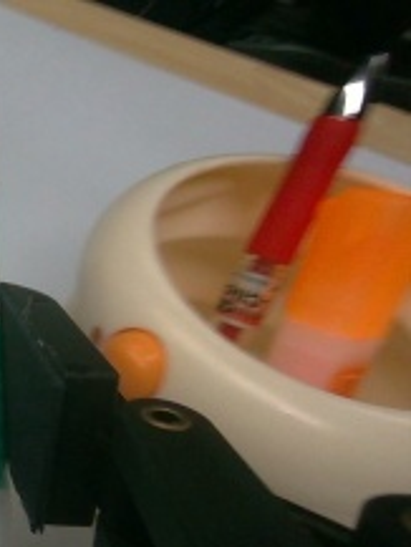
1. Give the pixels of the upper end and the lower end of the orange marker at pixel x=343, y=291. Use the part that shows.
x=376, y=189 and x=313, y=386
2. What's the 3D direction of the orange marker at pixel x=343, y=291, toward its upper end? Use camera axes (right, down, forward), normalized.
x=0.20, y=-0.98, z=-0.09
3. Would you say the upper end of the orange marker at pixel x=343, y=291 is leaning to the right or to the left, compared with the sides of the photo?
To the right.
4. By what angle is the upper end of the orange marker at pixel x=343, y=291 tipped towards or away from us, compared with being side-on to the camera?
Towards us by 5 degrees.
